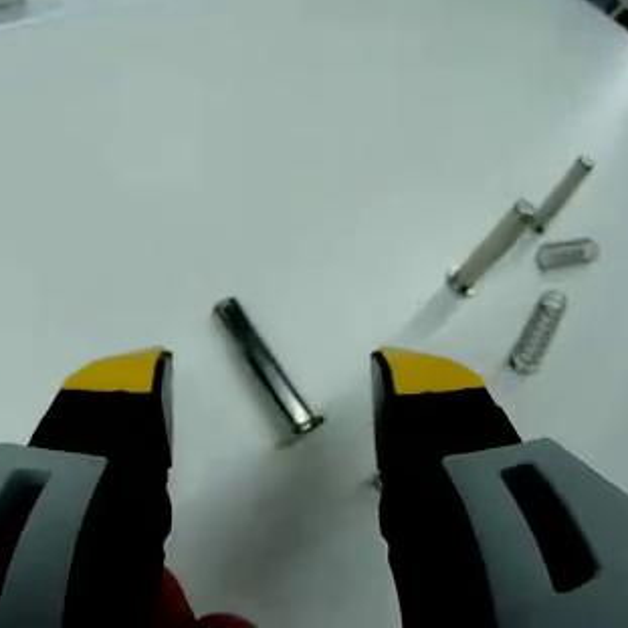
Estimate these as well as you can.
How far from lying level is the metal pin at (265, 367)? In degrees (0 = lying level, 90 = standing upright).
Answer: 1°
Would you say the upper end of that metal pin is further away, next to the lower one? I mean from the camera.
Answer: yes
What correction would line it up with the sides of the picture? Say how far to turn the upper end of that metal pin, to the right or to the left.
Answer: turn it 34° to the right
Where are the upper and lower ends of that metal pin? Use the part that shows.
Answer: (223, 302) and (310, 431)
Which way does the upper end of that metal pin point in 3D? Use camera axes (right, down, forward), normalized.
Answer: (-0.57, -0.79, 0.21)
